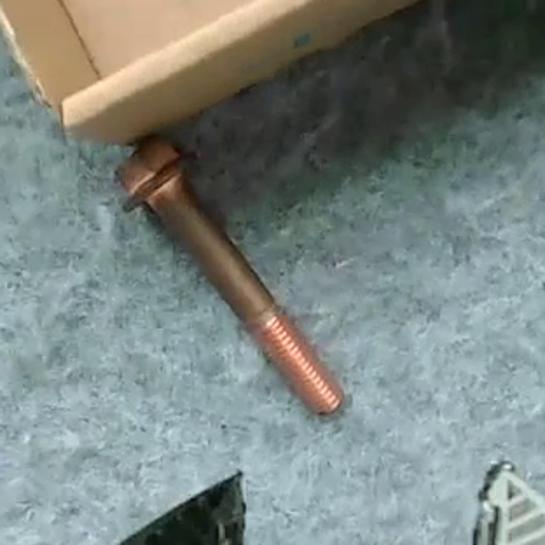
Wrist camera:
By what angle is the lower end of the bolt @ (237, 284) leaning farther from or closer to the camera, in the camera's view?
6° farther

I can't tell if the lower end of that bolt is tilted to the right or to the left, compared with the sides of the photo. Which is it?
right

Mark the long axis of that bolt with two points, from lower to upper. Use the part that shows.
(336, 411) and (133, 149)

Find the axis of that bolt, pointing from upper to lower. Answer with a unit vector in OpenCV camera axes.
(0.60, 0.79, 0.12)

